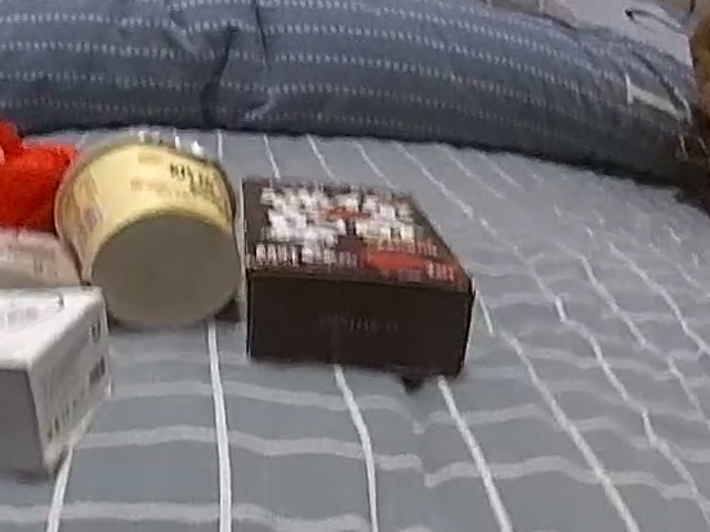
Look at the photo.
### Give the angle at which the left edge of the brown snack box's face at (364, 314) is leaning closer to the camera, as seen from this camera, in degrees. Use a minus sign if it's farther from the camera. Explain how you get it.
Normal (right, down, forward): x=0.12, y=0.28, z=-0.95
Result: 7

